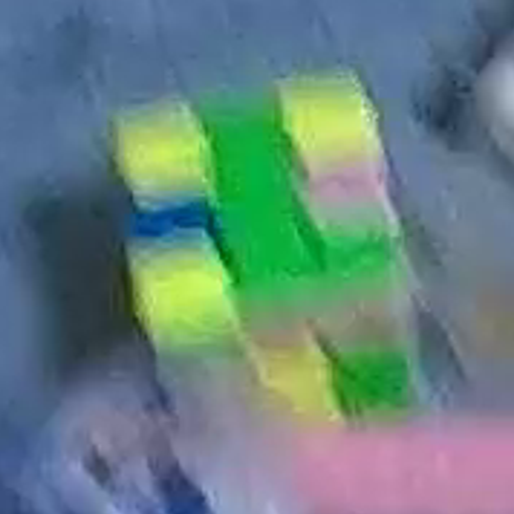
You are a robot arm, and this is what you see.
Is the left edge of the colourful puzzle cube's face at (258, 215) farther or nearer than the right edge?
farther

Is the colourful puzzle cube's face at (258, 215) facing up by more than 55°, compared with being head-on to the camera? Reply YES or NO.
NO

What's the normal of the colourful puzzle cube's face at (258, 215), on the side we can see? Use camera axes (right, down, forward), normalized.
[-0.13, -0.56, -0.82]

